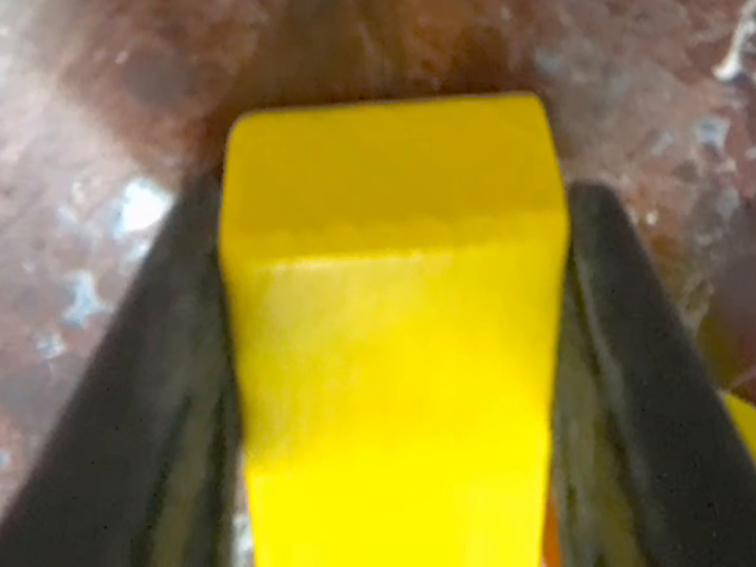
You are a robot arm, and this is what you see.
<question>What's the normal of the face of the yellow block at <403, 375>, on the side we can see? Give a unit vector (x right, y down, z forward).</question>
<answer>[0.08, 0.76, -0.64]</answer>
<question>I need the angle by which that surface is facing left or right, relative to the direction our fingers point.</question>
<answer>6 deg right</answer>
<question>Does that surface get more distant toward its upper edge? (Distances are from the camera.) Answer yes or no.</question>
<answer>No</answer>
